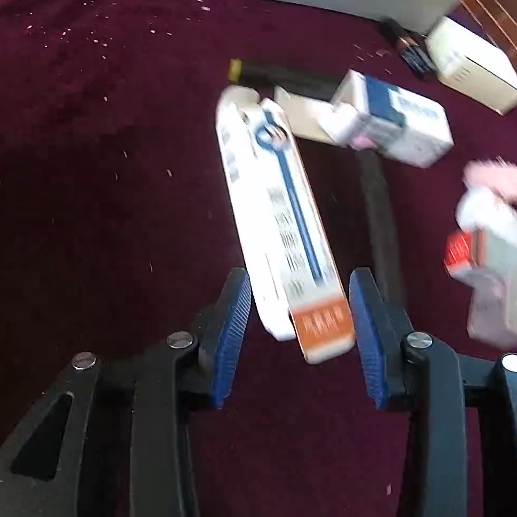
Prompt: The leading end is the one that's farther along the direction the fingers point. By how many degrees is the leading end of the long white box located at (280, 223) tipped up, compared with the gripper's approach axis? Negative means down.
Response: 58

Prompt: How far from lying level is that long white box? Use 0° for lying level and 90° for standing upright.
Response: 2°

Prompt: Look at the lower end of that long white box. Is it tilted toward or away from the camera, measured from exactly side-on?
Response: toward

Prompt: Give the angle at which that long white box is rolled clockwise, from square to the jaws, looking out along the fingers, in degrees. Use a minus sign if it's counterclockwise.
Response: -20

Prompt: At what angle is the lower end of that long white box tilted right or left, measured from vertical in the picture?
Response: right by 16°

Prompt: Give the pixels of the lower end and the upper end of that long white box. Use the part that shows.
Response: (322, 362) and (240, 83)

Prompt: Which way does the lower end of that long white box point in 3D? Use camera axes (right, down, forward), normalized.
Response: [0.27, 0.96, -0.13]

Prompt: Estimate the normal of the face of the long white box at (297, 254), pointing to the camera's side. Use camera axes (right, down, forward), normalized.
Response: [0.22, -0.18, -0.96]

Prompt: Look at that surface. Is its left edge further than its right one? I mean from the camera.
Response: no

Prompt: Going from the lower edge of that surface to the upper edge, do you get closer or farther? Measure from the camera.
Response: farther

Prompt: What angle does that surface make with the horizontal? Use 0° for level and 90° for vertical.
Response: 3°

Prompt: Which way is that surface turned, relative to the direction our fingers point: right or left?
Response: right

